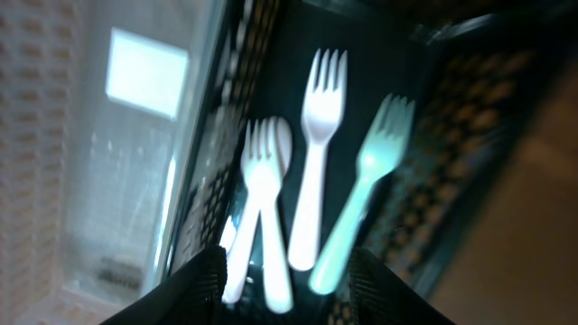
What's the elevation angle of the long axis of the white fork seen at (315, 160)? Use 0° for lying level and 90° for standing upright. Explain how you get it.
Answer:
Ends: upper (331, 50); lower (300, 270)
Axis, lower to upper (right, down, forward): [0.11, -0.95, -0.29]
Up: [-0.11, 0.28, -0.95]
Result: 0 degrees
